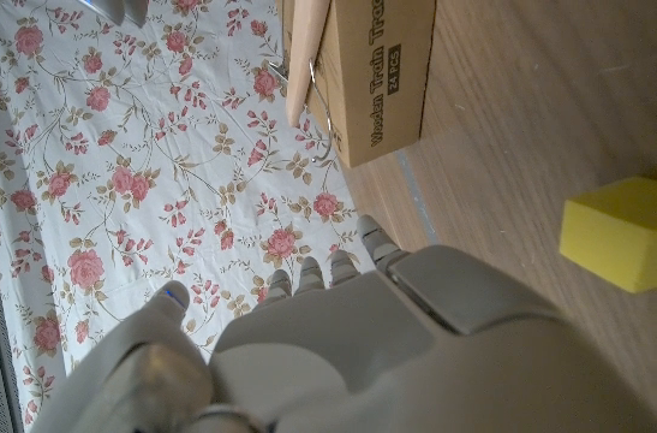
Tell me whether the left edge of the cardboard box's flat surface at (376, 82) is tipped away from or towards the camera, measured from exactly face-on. Towards
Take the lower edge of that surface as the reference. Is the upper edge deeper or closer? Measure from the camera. Closer
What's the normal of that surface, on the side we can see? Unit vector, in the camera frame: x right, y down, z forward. [0.35, 0.67, -0.66]
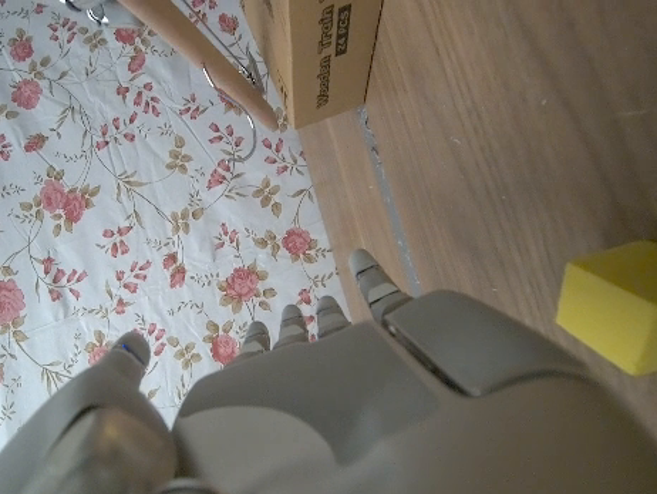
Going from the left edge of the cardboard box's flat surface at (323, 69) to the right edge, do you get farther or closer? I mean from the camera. Farther
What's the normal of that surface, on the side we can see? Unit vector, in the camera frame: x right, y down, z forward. [0.39, 0.86, -0.34]
